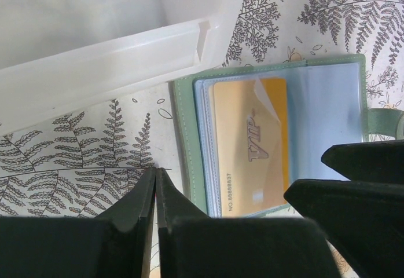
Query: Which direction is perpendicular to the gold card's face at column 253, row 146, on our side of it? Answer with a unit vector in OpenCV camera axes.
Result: [0.46, 0.06, -0.89]
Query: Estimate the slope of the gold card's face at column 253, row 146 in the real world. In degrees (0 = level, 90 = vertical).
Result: 2°
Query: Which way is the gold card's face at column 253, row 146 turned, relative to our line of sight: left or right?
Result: right
